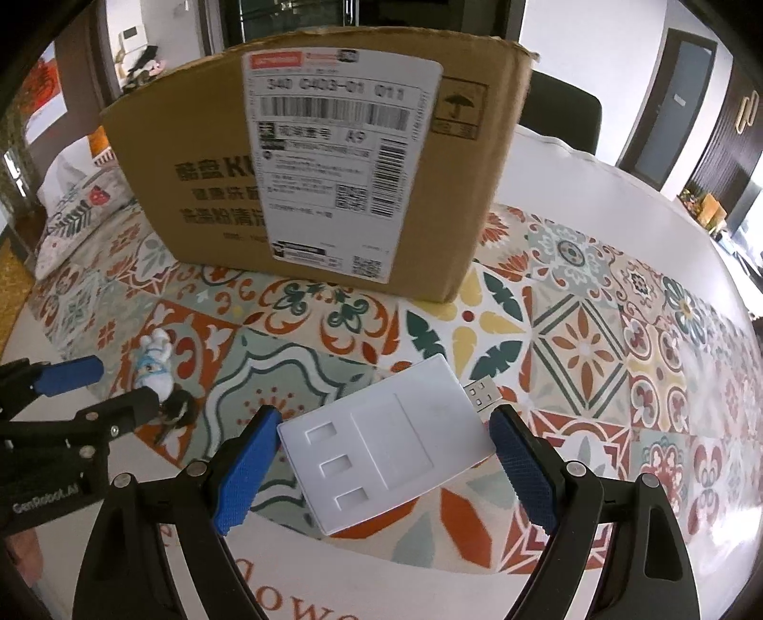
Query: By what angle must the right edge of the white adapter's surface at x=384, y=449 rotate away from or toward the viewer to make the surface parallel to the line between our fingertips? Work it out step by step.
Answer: Normal (right, down, forward): x=0.00, y=-0.52, z=-0.86
Line between the fingertips: x=1.00, y=0.00, z=-0.01
Result: 0 degrees
